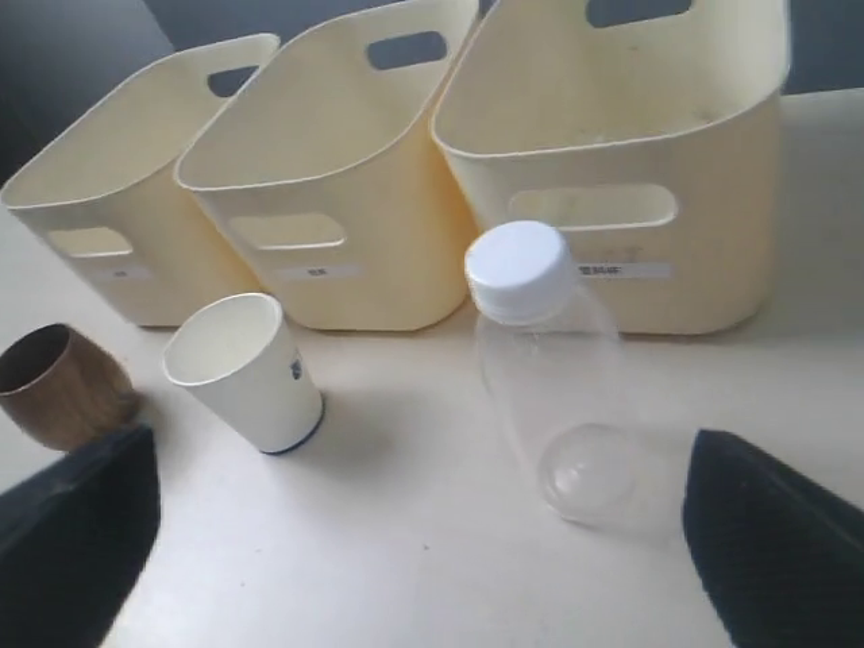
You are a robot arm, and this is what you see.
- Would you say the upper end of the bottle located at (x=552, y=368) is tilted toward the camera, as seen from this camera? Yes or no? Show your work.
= Ends: upper (x=512, y=222); lower (x=595, y=527)
Axis, lower to upper (right, down, forward): (-0.29, -0.70, -0.65)
Result: yes
